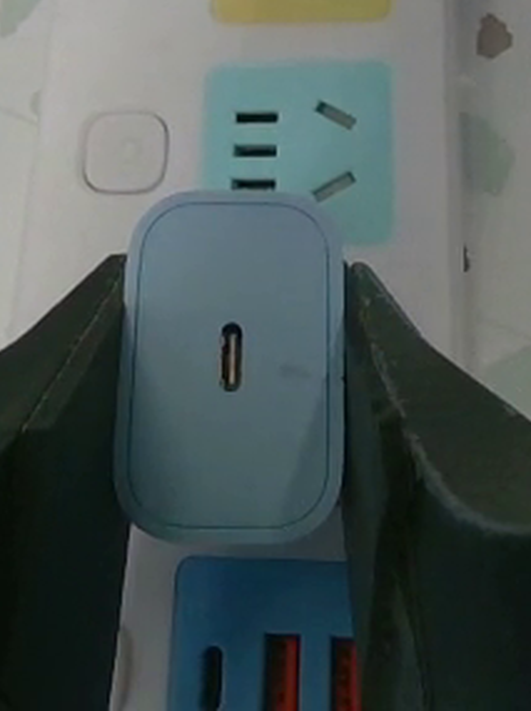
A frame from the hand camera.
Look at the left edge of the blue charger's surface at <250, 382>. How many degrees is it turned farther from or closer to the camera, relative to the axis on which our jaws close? 4 degrees farther
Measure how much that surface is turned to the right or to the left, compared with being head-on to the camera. 5 degrees left
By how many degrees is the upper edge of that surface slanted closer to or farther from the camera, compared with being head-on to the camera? 6 degrees farther
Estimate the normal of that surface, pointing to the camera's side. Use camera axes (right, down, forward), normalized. (-0.08, -0.13, -0.99)
